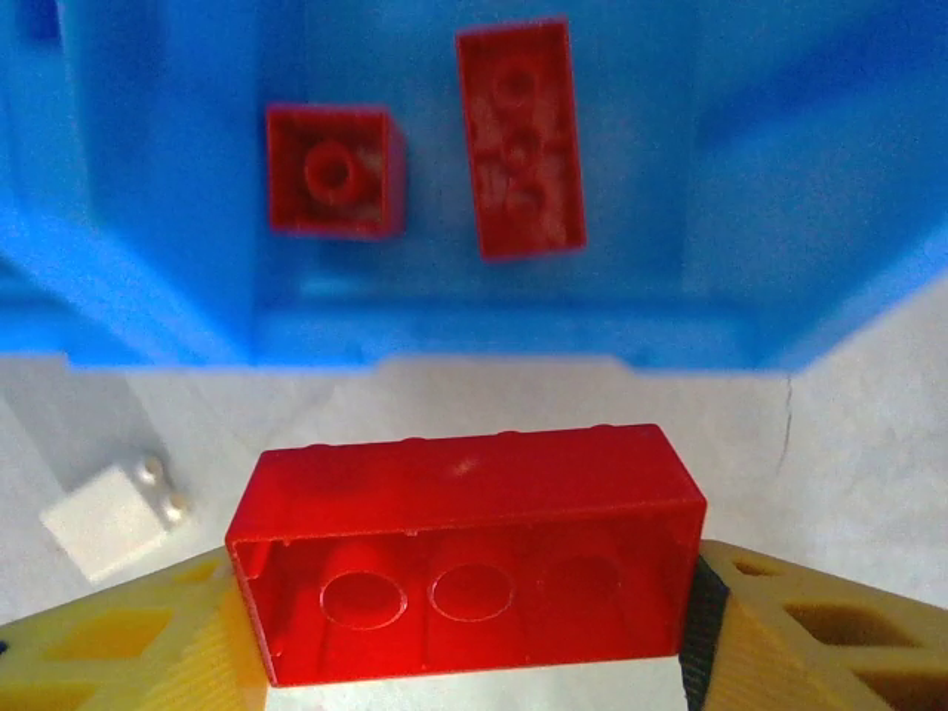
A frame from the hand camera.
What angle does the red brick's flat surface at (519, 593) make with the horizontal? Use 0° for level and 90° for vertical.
9 degrees
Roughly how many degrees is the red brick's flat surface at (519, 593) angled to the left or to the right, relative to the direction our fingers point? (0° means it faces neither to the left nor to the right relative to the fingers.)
3 degrees right
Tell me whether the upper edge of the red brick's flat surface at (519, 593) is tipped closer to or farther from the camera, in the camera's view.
Closer
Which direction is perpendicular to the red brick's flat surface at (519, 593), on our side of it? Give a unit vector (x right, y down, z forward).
(0.05, 0.34, -0.94)
